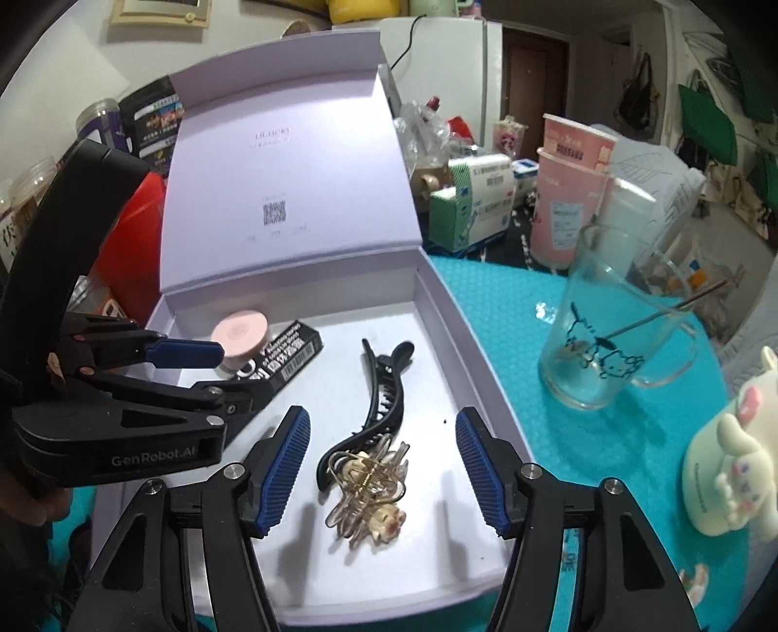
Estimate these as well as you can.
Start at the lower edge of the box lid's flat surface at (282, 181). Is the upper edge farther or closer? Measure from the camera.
Farther.

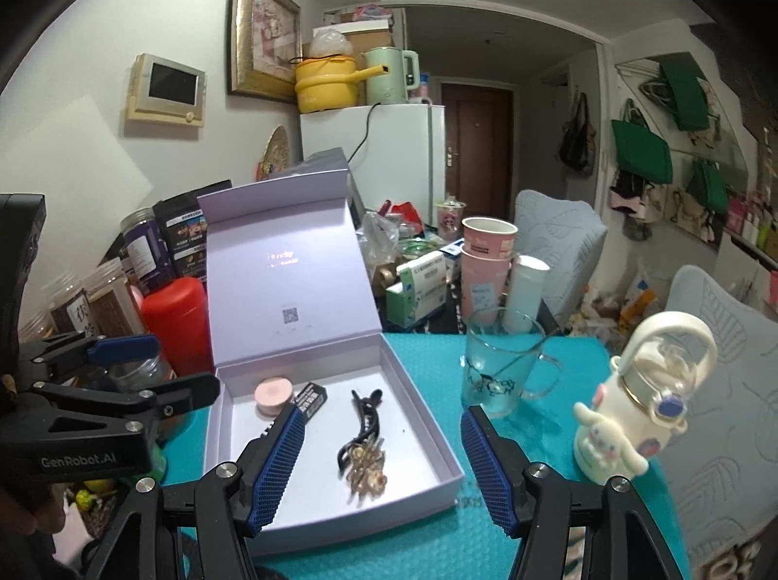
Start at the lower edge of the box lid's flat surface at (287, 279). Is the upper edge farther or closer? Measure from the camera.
Farther.

